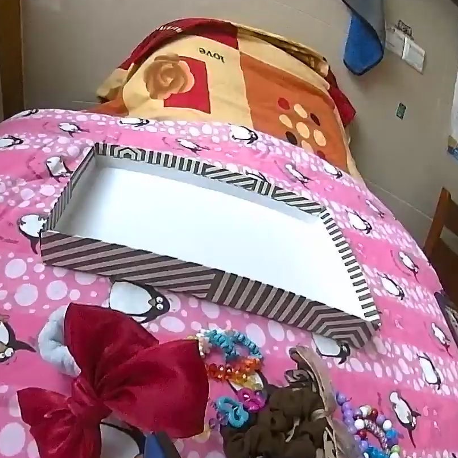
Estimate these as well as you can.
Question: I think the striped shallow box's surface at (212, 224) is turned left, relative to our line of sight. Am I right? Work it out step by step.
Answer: Normal (right, down, forward): [0.33, -0.80, -0.50]
Result: Nope.

